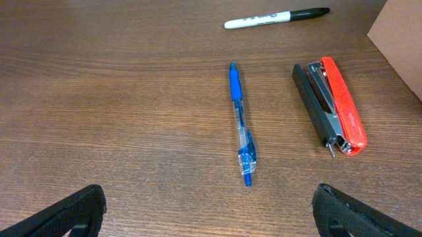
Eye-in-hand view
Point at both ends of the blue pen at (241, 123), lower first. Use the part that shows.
(251, 186) and (231, 62)
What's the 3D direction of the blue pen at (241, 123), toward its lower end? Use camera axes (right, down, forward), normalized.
[0.08, 0.87, -0.49]
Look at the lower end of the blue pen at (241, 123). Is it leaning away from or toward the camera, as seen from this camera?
Toward the camera.
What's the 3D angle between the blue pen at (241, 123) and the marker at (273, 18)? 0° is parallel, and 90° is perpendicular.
86°.
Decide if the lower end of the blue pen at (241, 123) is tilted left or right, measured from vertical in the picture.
Right.
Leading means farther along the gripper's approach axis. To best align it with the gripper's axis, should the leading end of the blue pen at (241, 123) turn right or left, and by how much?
Turn it 6° right.
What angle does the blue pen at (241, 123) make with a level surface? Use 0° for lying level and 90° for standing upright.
2°.
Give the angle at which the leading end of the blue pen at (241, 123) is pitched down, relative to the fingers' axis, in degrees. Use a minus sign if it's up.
-35
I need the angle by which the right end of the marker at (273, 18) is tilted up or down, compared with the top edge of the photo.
8° up.
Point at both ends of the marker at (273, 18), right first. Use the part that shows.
(329, 11) and (224, 25)
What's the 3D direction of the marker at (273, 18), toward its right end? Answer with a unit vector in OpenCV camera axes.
[0.99, -0.09, -0.14]
